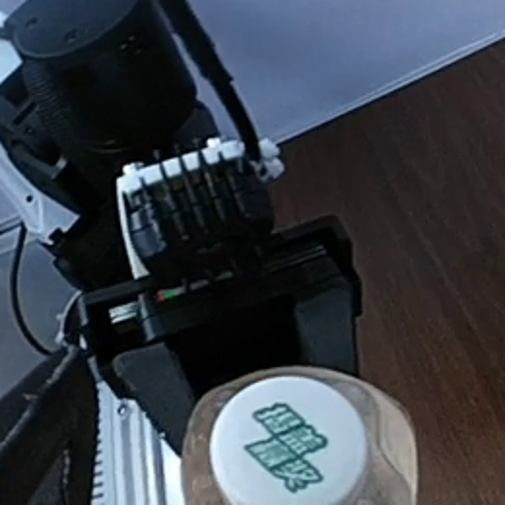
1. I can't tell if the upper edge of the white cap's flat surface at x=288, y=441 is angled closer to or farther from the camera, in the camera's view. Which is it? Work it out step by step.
Normal (right, down, forward): [-0.18, -0.49, -0.86]
Result: Farther from the camera.
